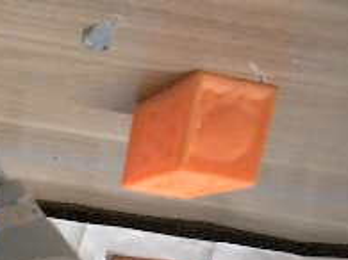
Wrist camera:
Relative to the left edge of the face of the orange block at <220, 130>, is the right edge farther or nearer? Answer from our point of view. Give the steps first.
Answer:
Normal (right, down, forward): x=0.62, y=-0.19, z=-0.76
Result: Farther.
